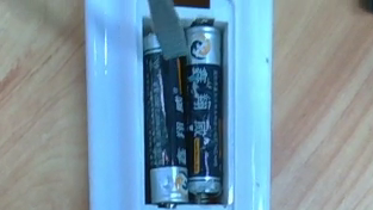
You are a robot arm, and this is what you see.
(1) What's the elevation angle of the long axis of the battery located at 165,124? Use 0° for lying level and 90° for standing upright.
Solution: 1°
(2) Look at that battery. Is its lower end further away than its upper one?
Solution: no
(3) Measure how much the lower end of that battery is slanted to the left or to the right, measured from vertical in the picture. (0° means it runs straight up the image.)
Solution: 2° right
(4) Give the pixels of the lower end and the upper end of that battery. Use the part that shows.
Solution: 168,207 and 161,33
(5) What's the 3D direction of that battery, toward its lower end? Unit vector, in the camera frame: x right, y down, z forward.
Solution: x=0.03, y=0.97, z=-0.23
